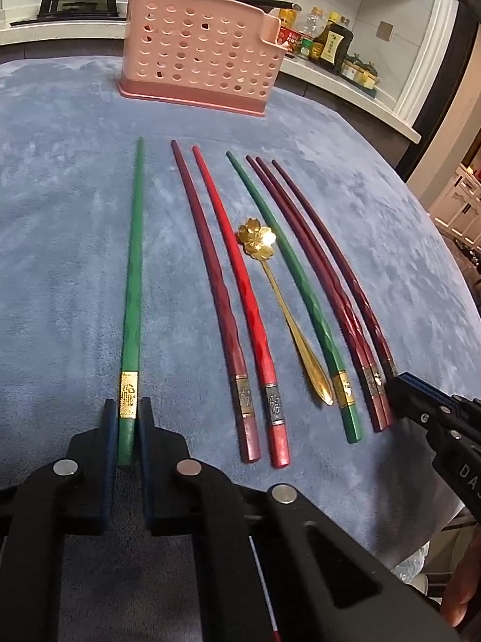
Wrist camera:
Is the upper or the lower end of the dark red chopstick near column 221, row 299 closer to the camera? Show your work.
Ends: upper column 172, row 140; lower column 251, row 462
Axis, lower to upper (right, down, forward): x=-0.22, y=-0.88, z=0.42
Result: the lower end

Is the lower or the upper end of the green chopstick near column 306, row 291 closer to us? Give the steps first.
Ends: lower column 356, row 442; upper column 227, row 152
Axis, upper to lower (right, down, forward): x=0.29, y=0.87, z=-0.40
Result: the lower end

